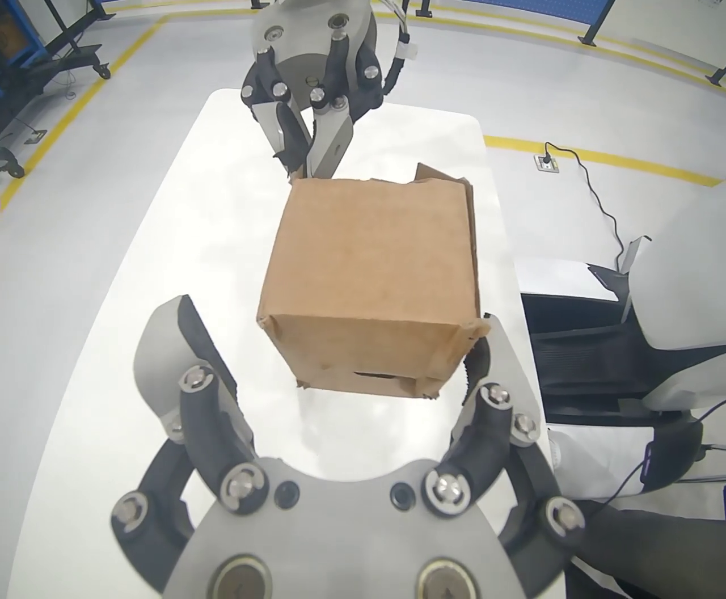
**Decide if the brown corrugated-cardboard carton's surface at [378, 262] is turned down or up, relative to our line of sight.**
Up

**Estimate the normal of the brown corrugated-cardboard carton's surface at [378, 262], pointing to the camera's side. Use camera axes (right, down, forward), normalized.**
x=-0.02, y=-0.49, z=-0.87

